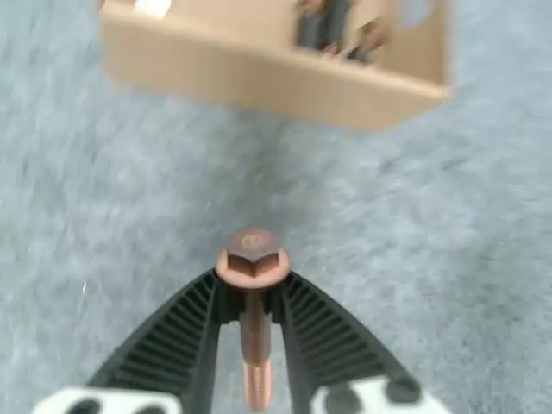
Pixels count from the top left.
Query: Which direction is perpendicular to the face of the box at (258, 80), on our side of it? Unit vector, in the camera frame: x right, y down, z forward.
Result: [-0.04, 0.99, -0.15]
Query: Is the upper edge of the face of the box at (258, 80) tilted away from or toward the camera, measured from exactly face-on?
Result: Toward
